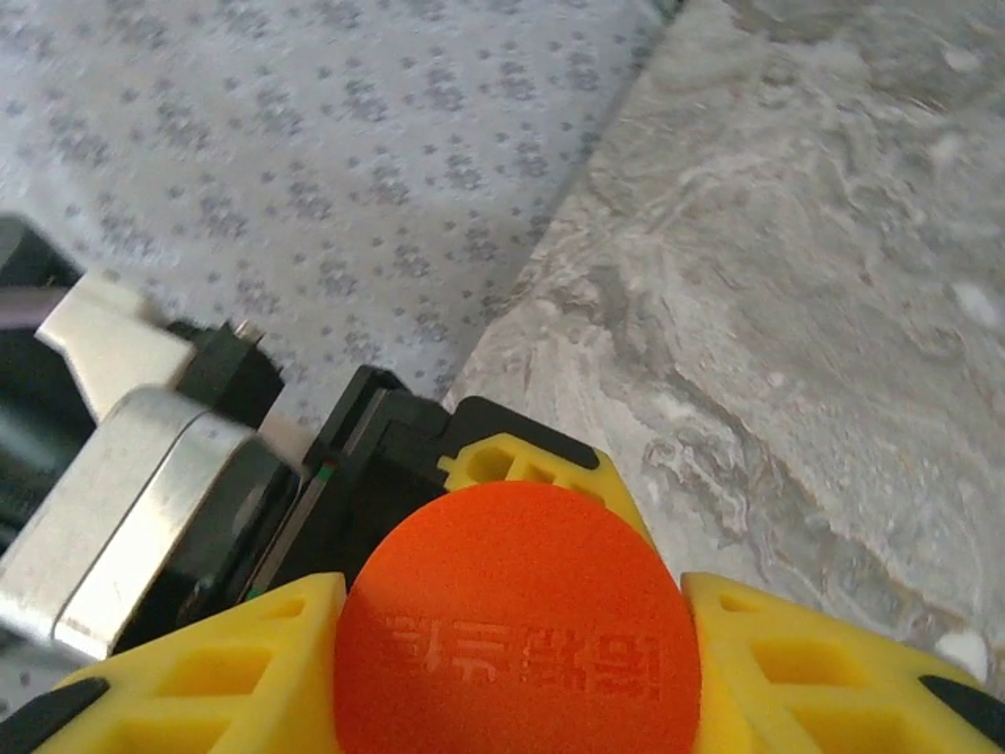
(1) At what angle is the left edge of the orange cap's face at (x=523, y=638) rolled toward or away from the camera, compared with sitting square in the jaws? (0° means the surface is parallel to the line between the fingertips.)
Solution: 2 degrees away
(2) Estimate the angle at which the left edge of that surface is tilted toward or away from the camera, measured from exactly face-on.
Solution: 1 degree away
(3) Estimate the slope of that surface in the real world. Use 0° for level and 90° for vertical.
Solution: 46 degrees
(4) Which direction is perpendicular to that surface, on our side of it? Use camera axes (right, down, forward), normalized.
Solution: [-0.05, -0.46, -0.88]
